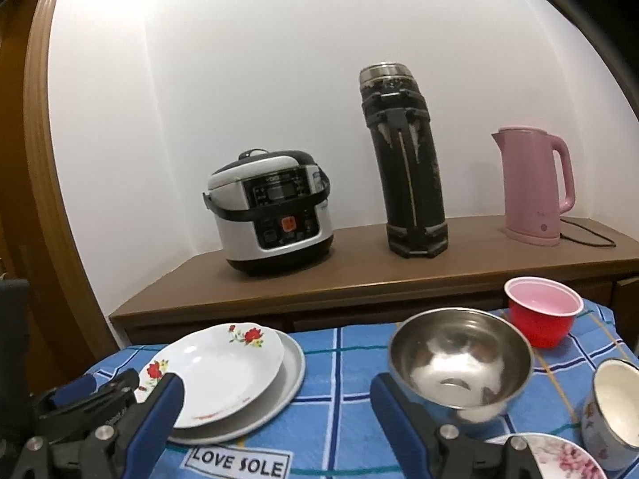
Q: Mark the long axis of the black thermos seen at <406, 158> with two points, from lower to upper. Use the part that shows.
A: <417, 258> and <381, 62>
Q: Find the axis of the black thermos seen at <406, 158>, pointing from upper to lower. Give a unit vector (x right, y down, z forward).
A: (0.17, 0.96, 0.22)
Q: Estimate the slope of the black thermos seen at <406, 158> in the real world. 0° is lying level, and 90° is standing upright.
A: 89 deg
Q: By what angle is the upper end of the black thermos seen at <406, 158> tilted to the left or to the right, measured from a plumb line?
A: 0 deg
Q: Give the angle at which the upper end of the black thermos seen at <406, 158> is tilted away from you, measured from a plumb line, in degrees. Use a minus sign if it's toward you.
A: 1
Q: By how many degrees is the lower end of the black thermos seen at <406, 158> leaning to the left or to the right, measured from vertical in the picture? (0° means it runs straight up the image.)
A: 10 deg to the right
